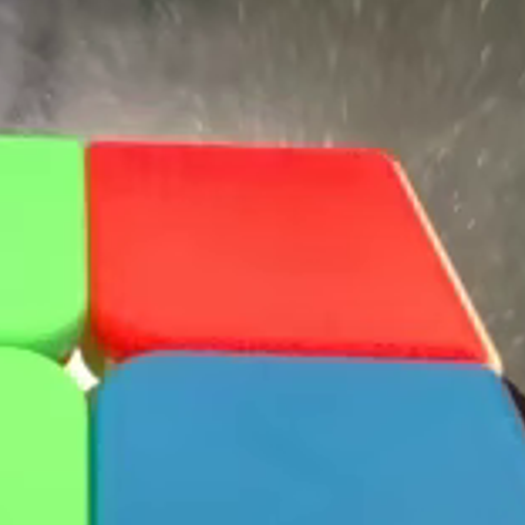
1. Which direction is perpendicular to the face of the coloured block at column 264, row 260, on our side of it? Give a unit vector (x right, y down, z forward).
[0.12, -0.76, -0.64]
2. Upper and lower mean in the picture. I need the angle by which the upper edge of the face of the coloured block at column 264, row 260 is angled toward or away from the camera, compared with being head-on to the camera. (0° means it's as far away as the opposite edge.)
50 degrees away.
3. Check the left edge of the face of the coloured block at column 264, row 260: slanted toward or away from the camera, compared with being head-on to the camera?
Toward.
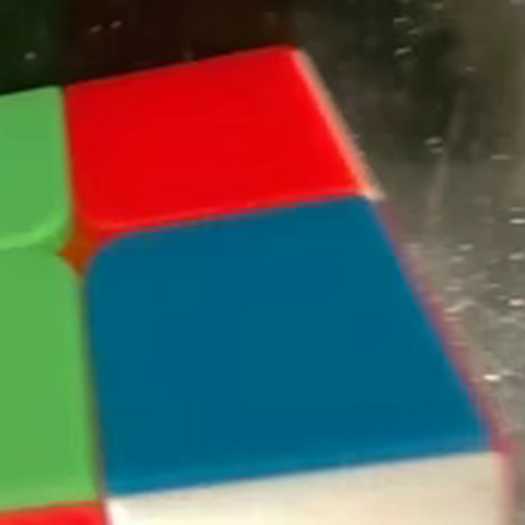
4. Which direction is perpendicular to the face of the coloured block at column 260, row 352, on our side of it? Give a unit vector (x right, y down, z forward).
[-0.09, -0.73, -0.68]
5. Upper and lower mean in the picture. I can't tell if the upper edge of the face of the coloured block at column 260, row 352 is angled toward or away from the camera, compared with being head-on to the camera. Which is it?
Away.
